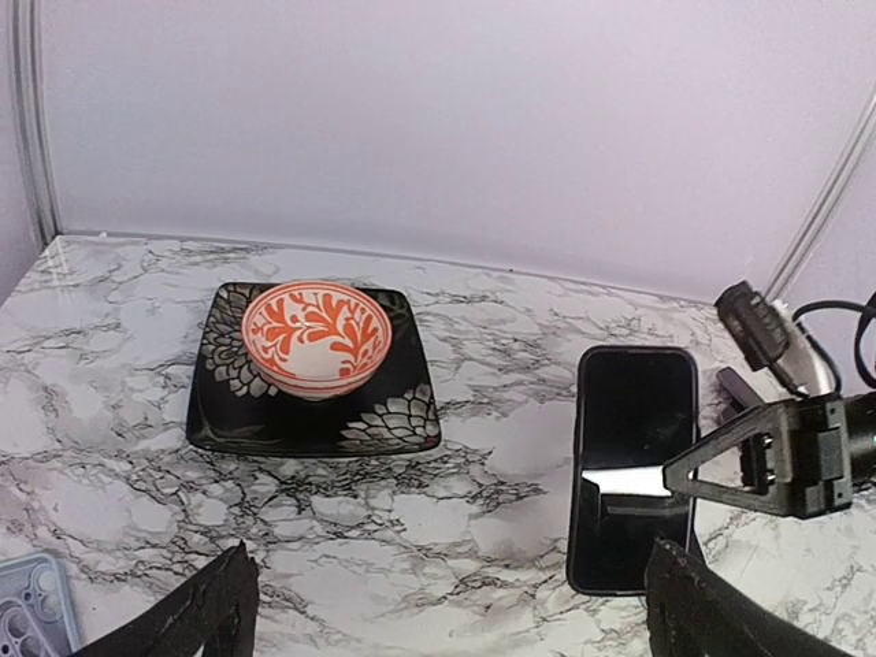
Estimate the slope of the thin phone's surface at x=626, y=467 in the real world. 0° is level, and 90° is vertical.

43 degrees

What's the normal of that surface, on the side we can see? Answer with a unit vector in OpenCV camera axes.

[-0.15, -0.23, -0.96]

